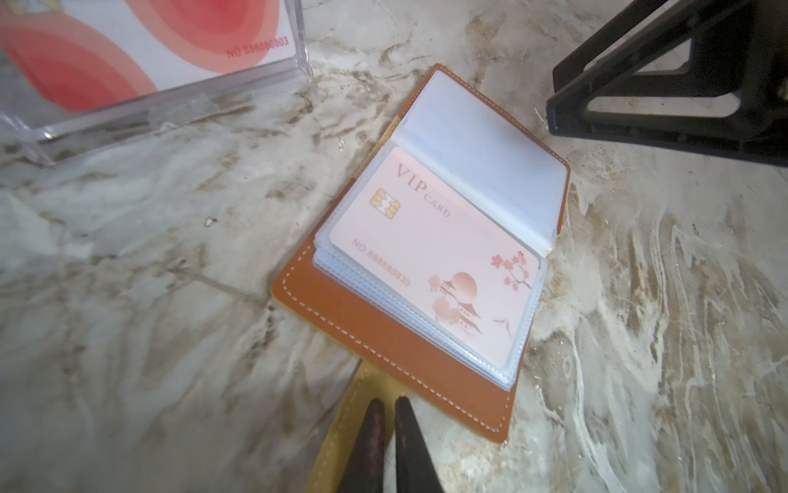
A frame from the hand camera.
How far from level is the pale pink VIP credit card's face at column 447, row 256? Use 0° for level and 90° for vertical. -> 2 deg
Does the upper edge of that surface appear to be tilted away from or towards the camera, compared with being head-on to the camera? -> away from the camera
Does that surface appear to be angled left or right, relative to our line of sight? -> right
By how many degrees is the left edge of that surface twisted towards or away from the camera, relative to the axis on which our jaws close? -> 16 deg towards the camera
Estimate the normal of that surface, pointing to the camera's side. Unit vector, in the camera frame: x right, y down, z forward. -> (0.30, -0.33, -0.89)
